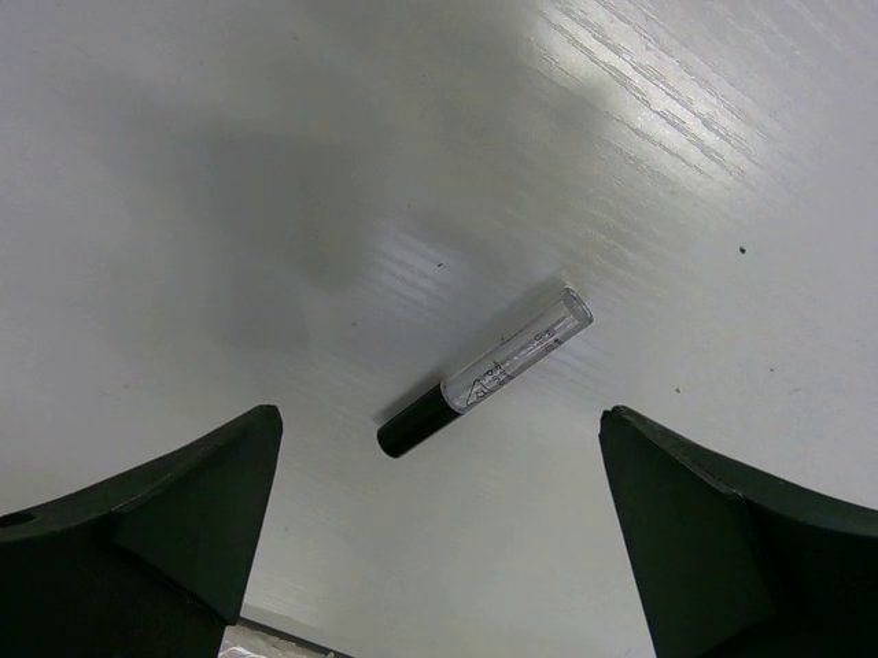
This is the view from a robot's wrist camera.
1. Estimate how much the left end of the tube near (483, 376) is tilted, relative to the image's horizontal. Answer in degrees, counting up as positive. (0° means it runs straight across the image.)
-35
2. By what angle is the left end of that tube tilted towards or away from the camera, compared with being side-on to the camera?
23° away
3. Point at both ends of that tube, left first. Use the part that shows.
(381, 447) and (585, 304)
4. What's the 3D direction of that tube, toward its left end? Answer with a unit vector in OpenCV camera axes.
[-0.73, 0.57, 0.39]
